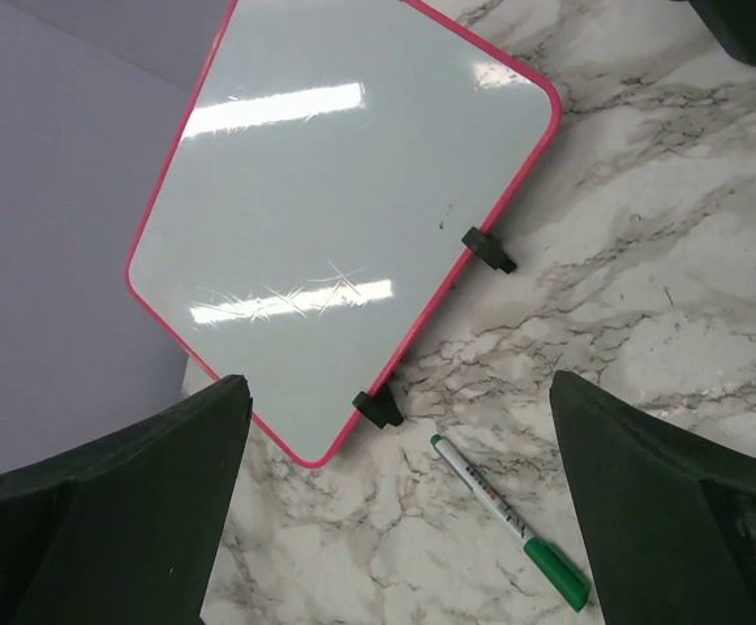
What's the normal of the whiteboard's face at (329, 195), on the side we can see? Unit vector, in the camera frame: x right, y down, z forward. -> x=-0.48, y=0.13, z=-0.87
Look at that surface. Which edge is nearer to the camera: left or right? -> right
